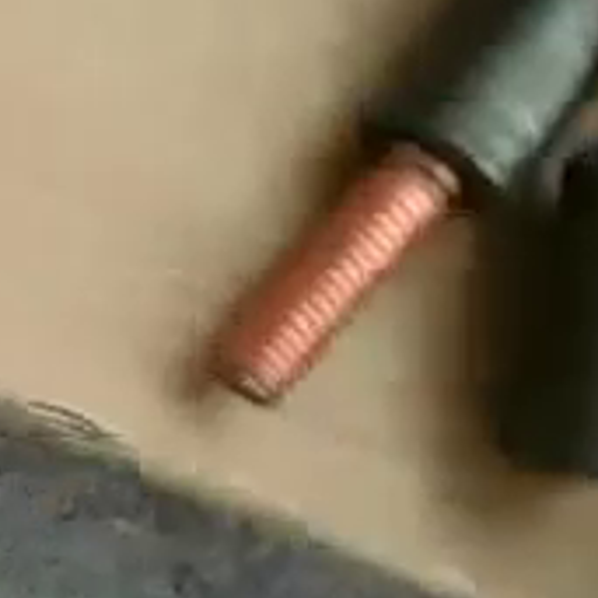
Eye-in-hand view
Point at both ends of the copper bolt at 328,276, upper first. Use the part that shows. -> 435,158 and 227,385
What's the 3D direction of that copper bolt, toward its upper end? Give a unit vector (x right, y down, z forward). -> [0.56, -0.67, 0.49]
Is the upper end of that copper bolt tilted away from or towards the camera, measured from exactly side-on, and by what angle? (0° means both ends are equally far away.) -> away by 30 degrees
